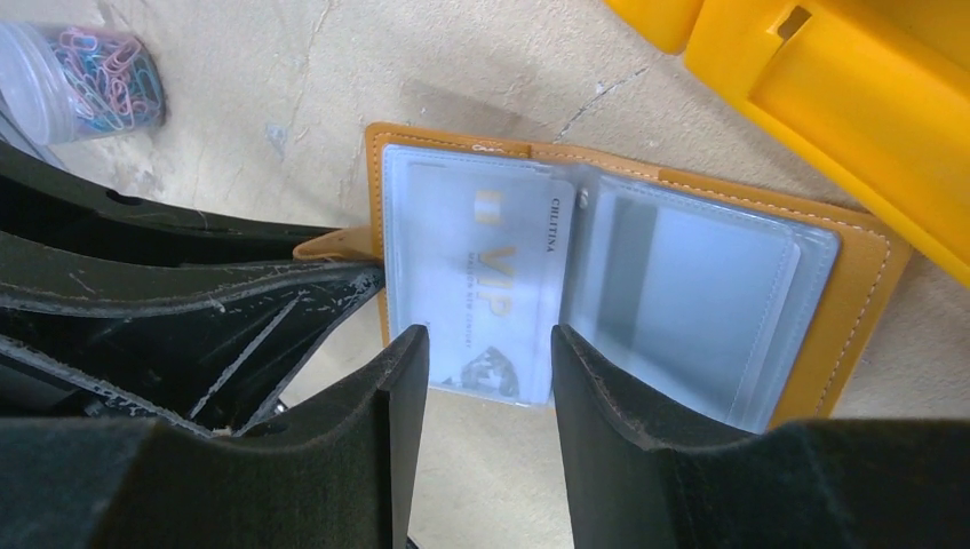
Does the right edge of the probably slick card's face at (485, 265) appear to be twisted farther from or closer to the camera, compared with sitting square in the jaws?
closer to the camera
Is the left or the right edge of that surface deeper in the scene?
the left edge
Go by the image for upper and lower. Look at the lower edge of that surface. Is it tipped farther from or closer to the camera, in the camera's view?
farther from the camera
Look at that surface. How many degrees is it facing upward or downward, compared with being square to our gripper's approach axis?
upward by 25 deg
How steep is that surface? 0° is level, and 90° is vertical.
15 deg
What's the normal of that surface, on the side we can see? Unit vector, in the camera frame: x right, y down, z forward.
[-0.33, 0.40, -0.85]
